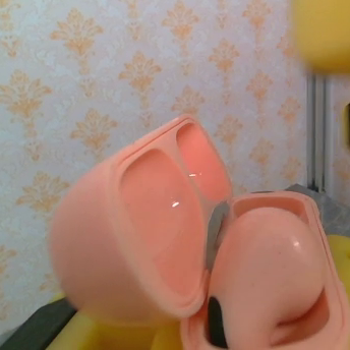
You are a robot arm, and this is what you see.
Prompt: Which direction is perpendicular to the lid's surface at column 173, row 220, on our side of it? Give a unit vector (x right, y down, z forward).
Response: (0.81, -0.38, -0.45)

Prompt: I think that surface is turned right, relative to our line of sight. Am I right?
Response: Yes.

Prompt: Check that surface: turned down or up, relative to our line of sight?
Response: Up.

